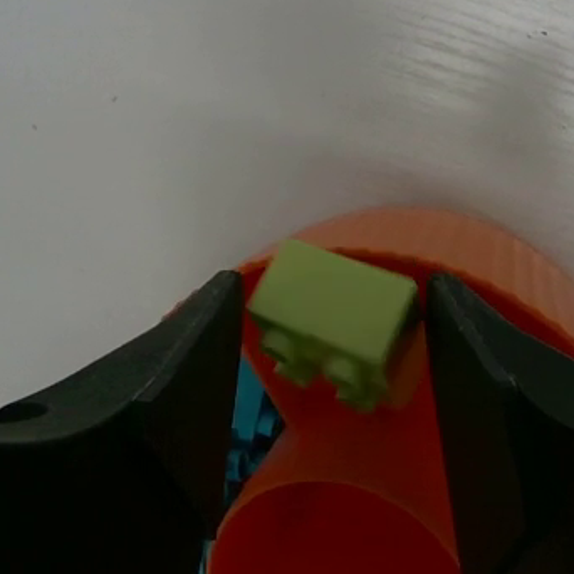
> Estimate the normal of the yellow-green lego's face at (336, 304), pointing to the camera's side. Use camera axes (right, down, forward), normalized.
[-0.24, -0.35, -0.90]
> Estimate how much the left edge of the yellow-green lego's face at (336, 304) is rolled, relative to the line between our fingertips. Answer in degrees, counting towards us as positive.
-9
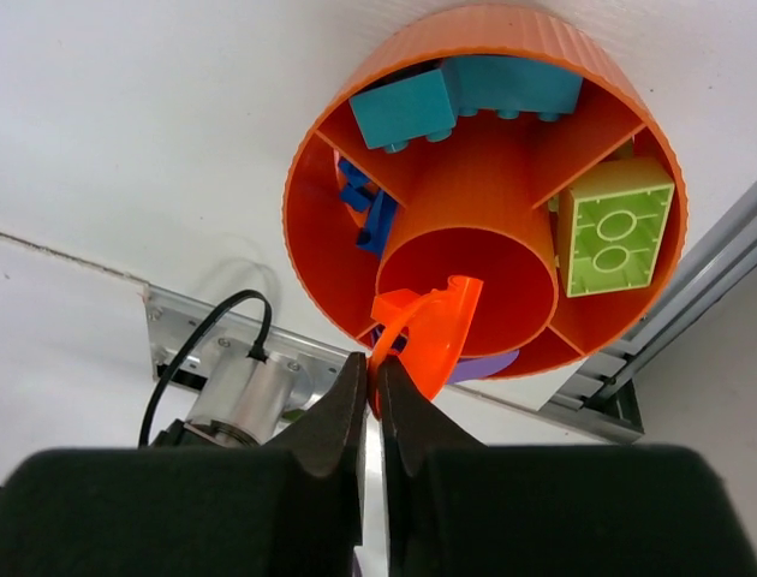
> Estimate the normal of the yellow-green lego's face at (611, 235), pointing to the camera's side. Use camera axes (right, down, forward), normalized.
[-0.09, 0.72, -0.68]
